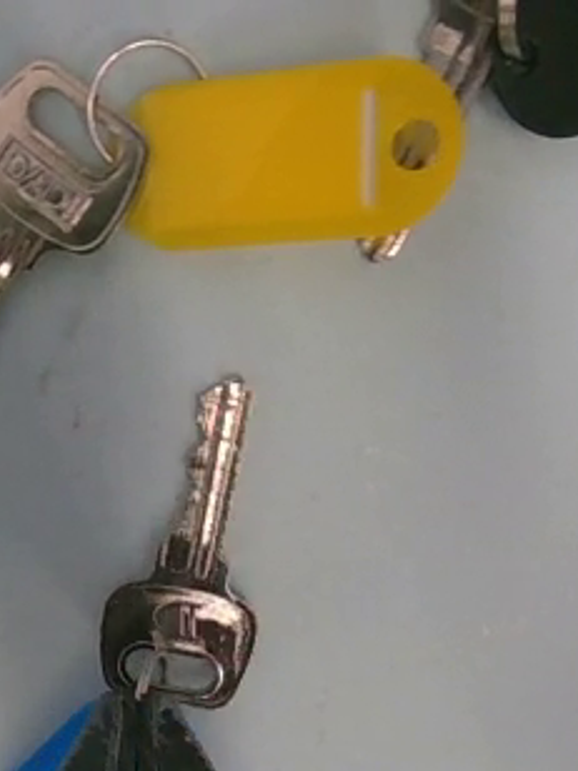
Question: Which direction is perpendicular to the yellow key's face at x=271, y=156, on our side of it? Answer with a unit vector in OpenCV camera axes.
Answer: x=-0.17, y=0.02, z=-0.99

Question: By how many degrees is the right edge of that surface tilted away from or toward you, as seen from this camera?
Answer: 11 degrees toward me.

